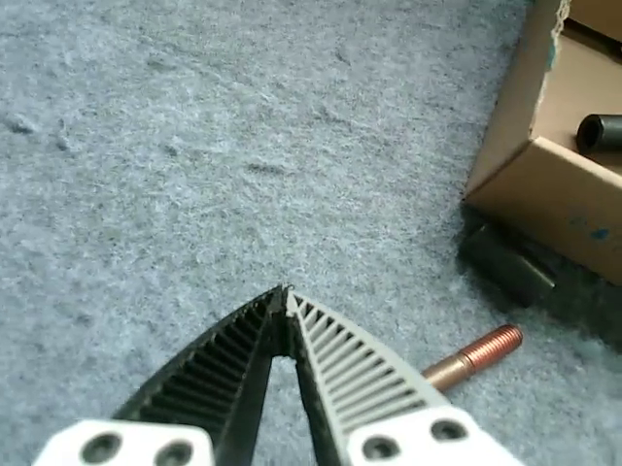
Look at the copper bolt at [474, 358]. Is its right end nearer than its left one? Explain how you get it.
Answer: Ends: right [520, 331]; left [429, 384]
Axis, left to right (right, down, forward): [0.87, -0.33, 0.36]
Result: No.
